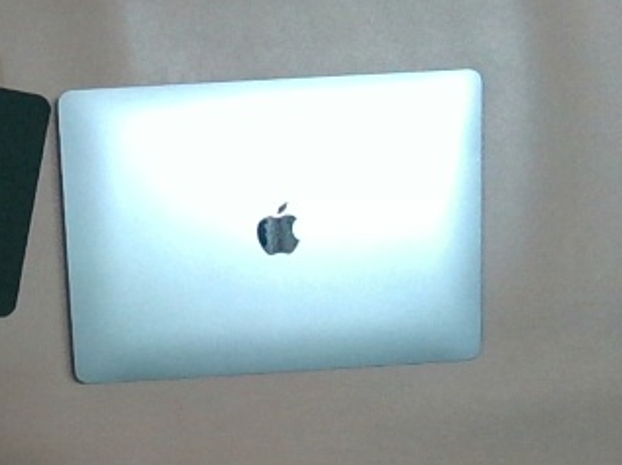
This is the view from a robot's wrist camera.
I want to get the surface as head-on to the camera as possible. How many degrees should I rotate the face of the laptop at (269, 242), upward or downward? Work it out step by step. Normal (right, down, forward): [0.30, 0.02, -0.95]
Result: turn it 2° up
